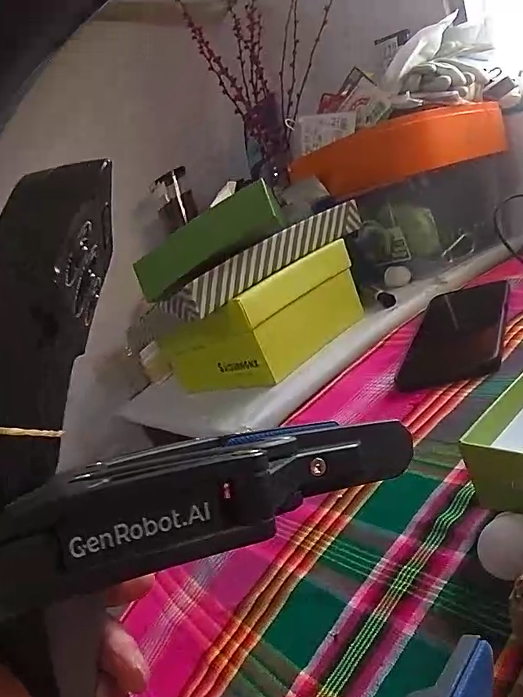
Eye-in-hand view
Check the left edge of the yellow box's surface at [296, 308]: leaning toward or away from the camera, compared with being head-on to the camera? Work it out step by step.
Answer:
Normal (right, down, forward): x=0.50, y=-0.03, z=-0.86
Result: Toward.
